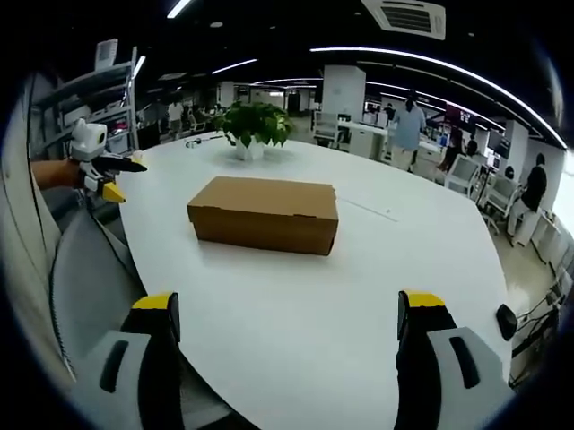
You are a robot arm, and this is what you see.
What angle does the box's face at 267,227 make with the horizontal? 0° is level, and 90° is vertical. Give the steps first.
Normal (right, down, forward): [-0.12, 0.57, -0.81]
Up: [0.03, -0.83, -0.56]
Result: 88°.
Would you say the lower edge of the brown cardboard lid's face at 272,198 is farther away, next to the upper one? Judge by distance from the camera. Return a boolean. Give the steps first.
Normal (right, down, forward): [0.04, -0.84, -0.55]
Result: False
